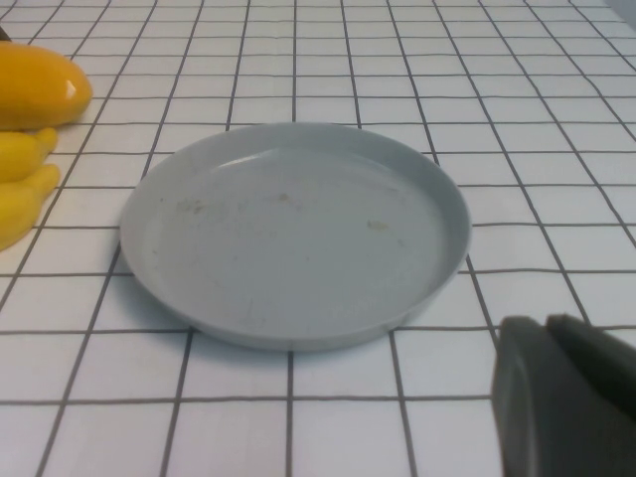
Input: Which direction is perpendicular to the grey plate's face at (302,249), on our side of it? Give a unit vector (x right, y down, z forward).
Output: [0.01, -0.76, -0.65]
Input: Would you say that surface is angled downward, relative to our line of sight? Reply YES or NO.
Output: NO
